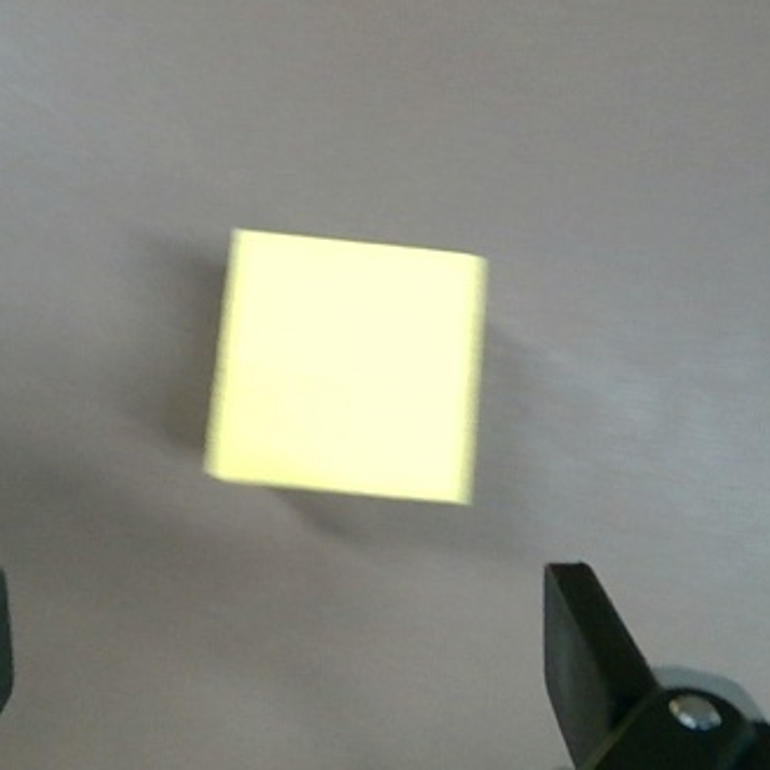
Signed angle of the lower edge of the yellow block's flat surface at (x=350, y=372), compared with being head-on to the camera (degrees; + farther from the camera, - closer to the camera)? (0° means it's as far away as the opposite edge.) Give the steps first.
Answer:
Normal (right, down, forward): x=0.08, y=-0.02, z=-1.00
Result: -2
